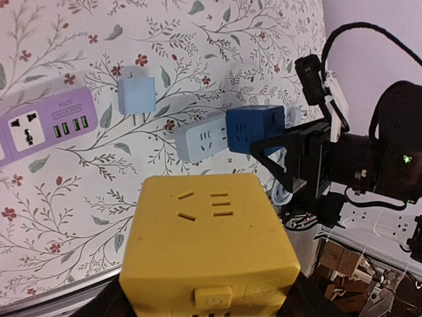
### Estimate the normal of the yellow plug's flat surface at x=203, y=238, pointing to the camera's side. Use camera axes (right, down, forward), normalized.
[0.00, -0.88, -0.47]

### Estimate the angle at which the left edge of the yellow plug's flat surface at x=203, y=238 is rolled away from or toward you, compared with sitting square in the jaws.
0 degrees.

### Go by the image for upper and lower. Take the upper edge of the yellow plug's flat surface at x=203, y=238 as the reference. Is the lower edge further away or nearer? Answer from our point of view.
Nearer.

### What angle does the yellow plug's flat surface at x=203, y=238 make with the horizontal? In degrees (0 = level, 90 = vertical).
80 degrees.

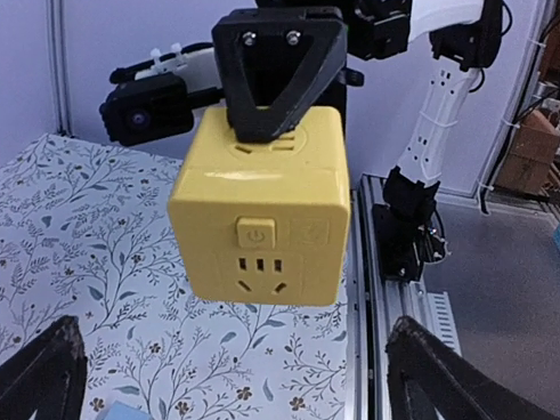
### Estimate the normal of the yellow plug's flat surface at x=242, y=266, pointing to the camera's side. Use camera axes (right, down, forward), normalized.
[-0.07, 0.67, -0.74]

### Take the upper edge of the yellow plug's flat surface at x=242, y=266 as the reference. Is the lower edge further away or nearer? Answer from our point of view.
Further away.

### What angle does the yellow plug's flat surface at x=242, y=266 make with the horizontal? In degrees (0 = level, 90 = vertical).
85 degrees.

